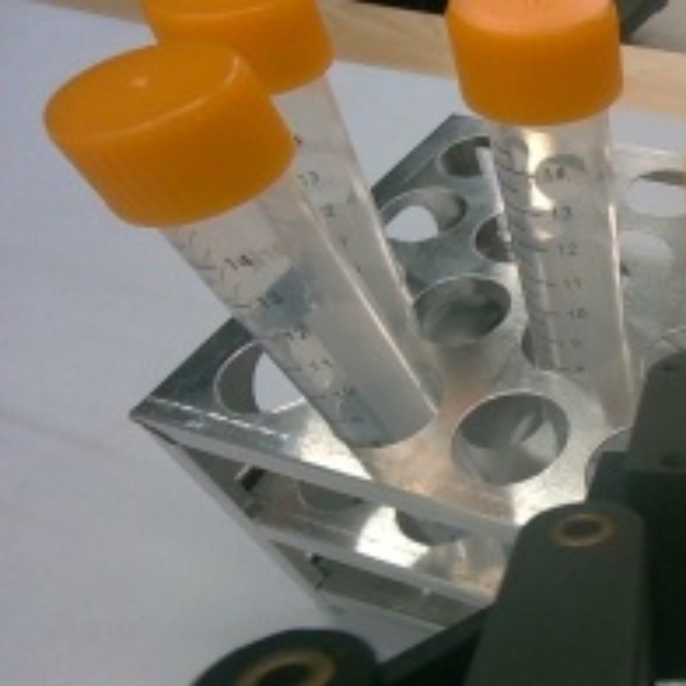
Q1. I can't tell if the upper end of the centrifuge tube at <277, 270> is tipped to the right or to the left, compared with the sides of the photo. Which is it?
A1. Left.

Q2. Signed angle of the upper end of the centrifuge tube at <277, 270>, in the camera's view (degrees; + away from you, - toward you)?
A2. -41

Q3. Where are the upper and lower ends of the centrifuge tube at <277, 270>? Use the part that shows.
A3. <104, 61> and <410, 434>

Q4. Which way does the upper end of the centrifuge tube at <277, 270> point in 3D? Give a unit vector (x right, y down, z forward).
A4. (-0.42, -0.58, -0.70)

